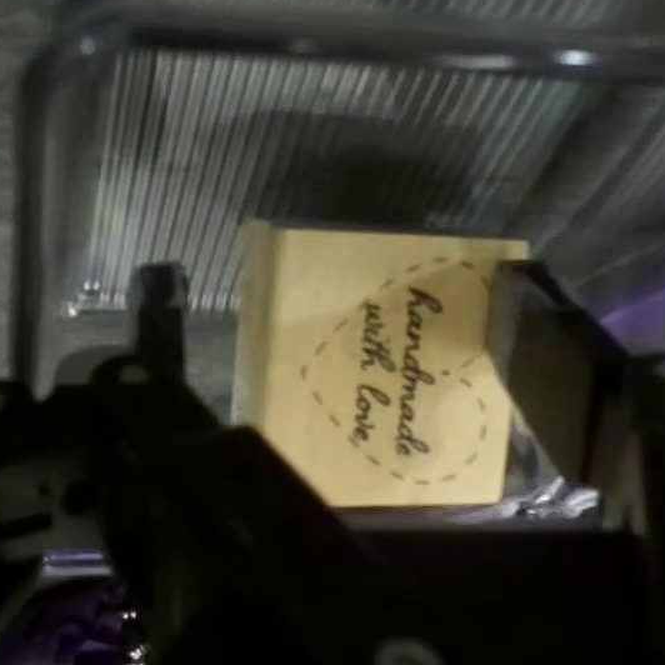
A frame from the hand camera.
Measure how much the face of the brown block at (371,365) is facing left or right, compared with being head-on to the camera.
21° right

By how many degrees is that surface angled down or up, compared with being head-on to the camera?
12° down

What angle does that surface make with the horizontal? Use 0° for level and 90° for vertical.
45°

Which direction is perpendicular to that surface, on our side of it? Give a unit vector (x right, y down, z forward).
(0.32, 0.16, -0.93)

